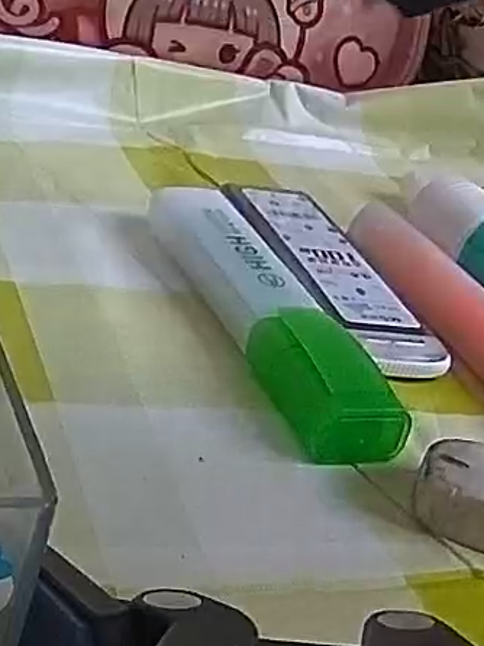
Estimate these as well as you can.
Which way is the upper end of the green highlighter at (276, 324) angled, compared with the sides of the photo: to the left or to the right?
left
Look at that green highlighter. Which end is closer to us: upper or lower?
lower
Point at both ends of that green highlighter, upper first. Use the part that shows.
(165, 183) and (380, 469)
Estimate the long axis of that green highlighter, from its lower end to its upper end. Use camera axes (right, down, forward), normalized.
x=-0.38, y=-0.50, z=0.78
